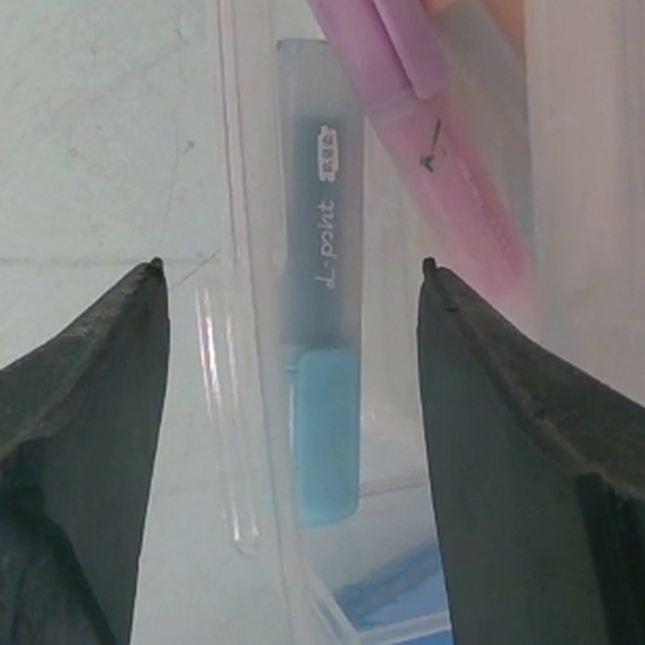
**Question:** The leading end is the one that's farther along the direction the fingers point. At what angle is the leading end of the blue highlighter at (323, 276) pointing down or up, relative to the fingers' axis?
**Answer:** up by 41°

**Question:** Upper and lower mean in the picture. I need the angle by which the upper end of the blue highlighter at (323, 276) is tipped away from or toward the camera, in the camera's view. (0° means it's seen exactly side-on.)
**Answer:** toward the camera by 9°

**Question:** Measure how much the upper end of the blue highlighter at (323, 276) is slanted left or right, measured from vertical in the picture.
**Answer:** 0°

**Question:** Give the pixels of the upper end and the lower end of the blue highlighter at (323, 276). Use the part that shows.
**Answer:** (325, 39) and (322, 524)

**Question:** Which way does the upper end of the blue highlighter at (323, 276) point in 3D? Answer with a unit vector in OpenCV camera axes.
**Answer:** x=0.01, y=-0.98, z=-0.19

